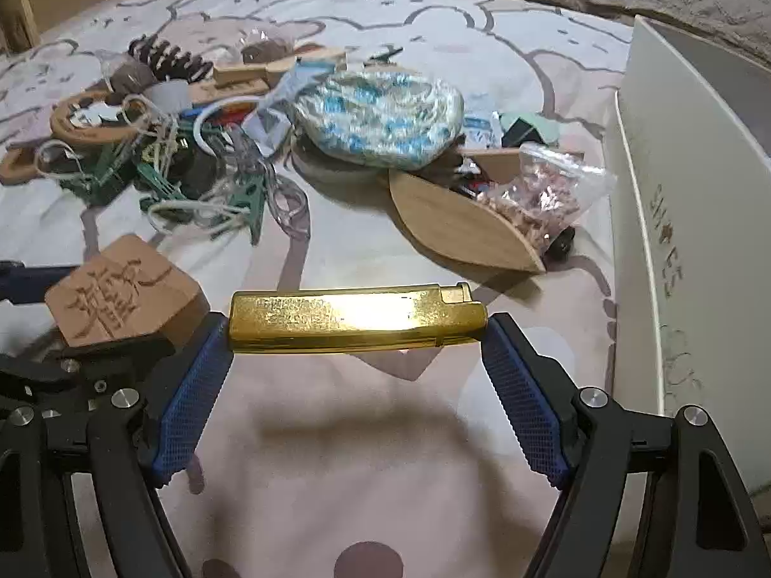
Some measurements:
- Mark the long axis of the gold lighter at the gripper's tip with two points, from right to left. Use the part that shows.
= <487, 312> and <227, 323>
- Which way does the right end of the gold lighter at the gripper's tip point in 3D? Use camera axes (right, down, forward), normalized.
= (0.99, -0.05, 0.10)
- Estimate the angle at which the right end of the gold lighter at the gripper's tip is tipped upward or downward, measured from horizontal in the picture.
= up by 2°
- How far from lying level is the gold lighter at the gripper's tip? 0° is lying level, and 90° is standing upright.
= 3°
